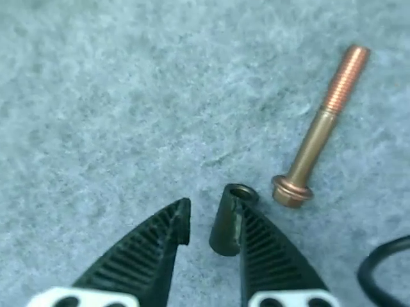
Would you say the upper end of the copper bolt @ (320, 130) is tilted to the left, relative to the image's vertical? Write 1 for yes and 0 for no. 0
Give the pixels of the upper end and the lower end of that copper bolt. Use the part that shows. (360, 46) and (284, 205)
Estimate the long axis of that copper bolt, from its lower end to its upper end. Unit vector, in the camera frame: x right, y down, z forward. x=0.31, y=-0.89, z=-0.33
